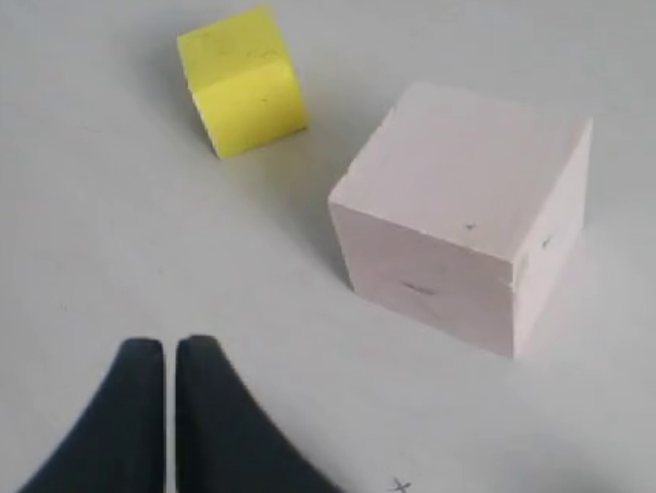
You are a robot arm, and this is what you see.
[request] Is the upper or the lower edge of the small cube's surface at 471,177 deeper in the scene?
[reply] the upper edge
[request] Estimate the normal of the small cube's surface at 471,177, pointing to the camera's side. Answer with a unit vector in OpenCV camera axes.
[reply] (-0.18, -0.57, -0.80)
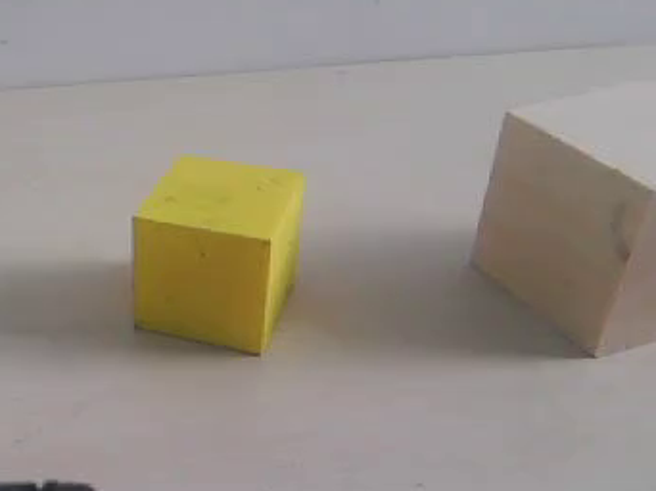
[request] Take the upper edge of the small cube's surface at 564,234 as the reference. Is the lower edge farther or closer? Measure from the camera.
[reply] farther
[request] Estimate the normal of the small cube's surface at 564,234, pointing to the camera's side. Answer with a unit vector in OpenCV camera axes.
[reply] (-0.85, 0.21, -0.49)
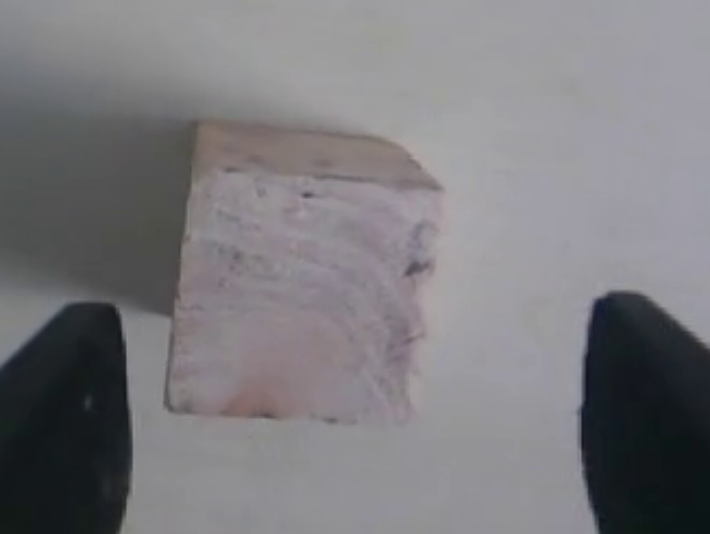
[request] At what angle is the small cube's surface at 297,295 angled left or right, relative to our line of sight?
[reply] 5° right
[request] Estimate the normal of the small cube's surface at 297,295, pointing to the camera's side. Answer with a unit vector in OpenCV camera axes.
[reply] (0.14, 0.24, -0.96)
